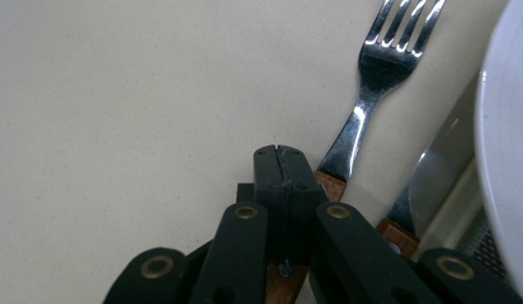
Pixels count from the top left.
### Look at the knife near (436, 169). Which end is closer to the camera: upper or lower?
lower

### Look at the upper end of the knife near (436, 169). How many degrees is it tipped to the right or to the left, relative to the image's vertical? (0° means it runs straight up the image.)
28 degrees right

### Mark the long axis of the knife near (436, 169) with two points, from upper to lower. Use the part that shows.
(484, 78) and (394, 250)

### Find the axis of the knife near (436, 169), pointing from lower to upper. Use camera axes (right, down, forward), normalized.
x=0.53, y=-0.83, z=0.16

